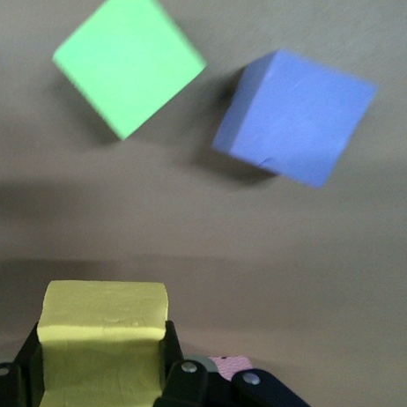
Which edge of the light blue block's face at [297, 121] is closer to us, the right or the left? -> the left edge
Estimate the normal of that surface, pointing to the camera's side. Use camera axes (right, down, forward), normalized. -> [0.14, 0.25, -0.96]
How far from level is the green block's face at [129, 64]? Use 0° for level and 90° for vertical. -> 0 degrees
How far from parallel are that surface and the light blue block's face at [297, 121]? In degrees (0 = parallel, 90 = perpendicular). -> 1 degree
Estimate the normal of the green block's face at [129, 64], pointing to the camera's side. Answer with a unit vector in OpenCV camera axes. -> [0.16, 0.24, -0.96]
